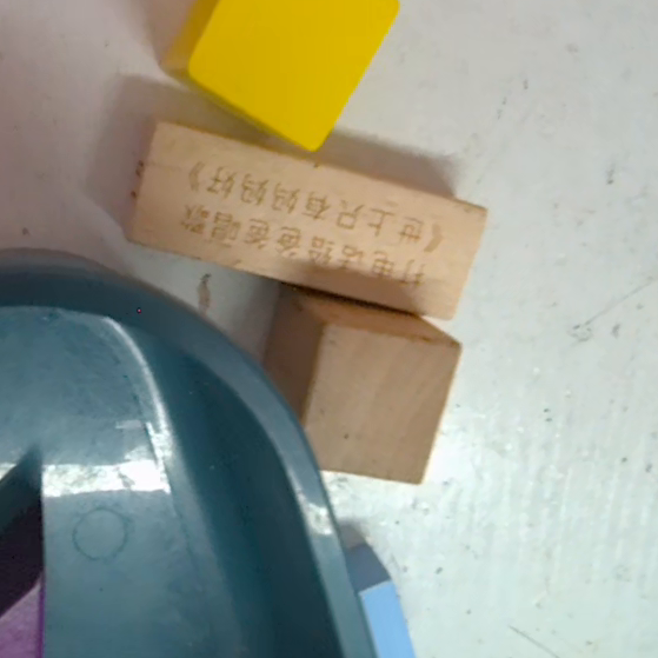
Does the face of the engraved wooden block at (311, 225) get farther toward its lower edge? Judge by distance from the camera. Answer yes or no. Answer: Yes.
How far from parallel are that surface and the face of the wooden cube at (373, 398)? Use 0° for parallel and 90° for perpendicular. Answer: 2 deg.
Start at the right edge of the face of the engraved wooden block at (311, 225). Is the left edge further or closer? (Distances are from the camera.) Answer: Closer.
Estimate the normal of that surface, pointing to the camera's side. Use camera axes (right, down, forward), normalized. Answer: x=0.34, y=0.33, z=-0.88
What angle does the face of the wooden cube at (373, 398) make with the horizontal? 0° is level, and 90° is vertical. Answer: 2 deg.
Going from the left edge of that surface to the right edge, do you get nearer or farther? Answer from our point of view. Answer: Farther.
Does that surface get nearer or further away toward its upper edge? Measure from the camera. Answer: Nearer.
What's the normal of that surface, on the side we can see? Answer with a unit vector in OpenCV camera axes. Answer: x=0.31, y=0.31, z=-0.90
